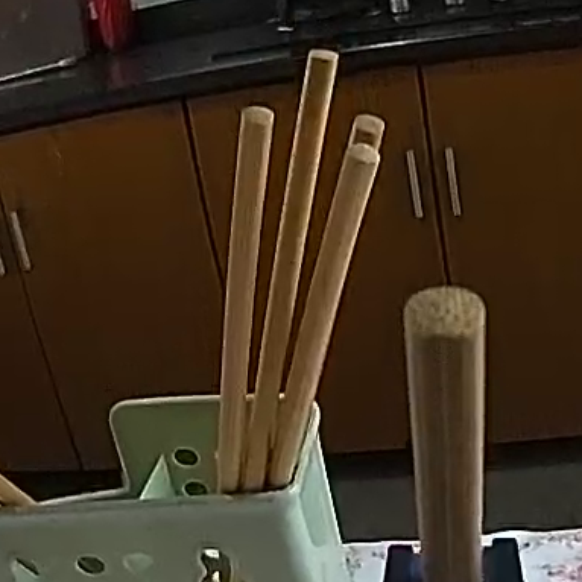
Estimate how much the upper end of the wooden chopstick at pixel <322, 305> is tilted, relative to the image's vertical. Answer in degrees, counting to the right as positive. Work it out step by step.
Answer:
Ends: upper <371, 122>; lower <277, 488>
Result: 14
